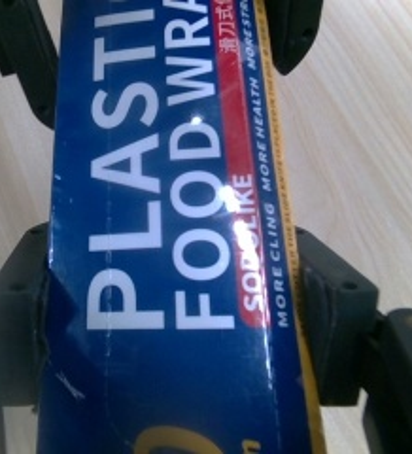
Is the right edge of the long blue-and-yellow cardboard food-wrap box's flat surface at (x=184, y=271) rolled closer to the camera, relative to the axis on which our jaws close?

yes

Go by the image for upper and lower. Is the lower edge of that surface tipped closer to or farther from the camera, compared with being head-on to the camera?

closer

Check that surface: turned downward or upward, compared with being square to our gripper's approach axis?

up

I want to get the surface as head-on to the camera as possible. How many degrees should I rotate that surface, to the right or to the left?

0 degrees

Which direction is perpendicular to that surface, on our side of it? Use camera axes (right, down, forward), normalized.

[0.04, -0.32, -0.95]

